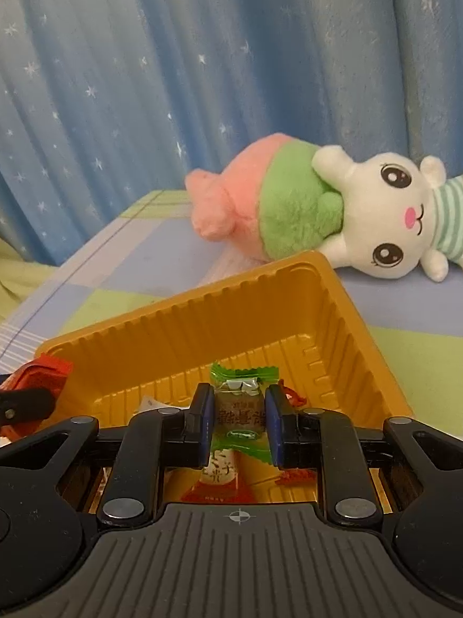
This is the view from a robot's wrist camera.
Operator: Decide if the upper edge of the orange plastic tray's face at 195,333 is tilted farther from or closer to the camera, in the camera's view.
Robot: closer
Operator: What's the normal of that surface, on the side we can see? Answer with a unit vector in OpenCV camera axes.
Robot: (0.07, 0.44, -0.90)
